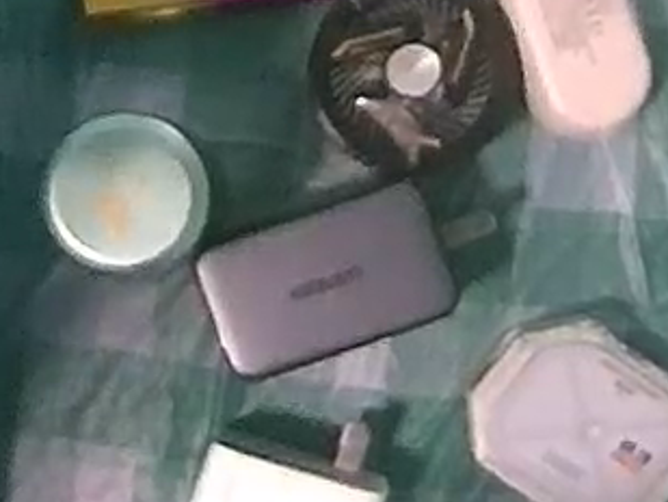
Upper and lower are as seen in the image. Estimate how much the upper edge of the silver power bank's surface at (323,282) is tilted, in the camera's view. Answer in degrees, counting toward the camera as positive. 5
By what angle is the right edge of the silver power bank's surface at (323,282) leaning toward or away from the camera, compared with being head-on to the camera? Toward the camera by 1°
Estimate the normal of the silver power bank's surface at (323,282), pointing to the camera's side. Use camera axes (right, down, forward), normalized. x=-0.01, y=0.06, z=-1.00
